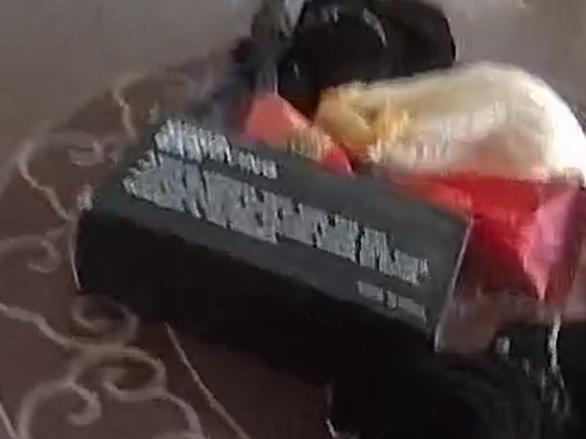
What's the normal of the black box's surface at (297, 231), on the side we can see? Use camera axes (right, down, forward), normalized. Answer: [0.20, -0.76, -0.62]
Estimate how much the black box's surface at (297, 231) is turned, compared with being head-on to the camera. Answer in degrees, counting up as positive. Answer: 50
